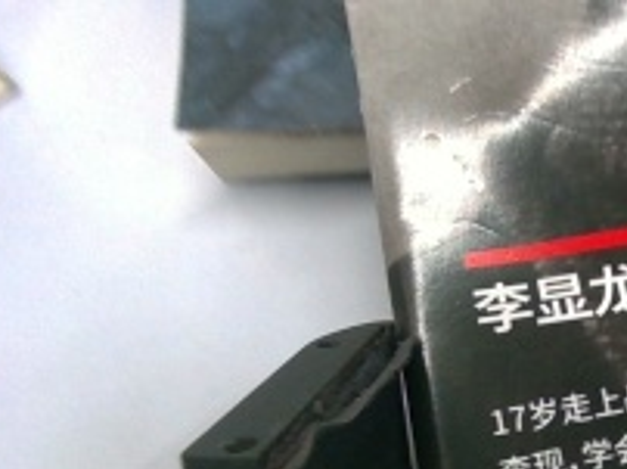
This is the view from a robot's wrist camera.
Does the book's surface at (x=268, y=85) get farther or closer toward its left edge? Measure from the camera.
Farther.
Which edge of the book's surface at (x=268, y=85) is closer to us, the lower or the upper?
Lower.
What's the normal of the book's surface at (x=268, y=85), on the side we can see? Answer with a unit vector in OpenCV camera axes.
[-0.32, -0.36, -0.88]
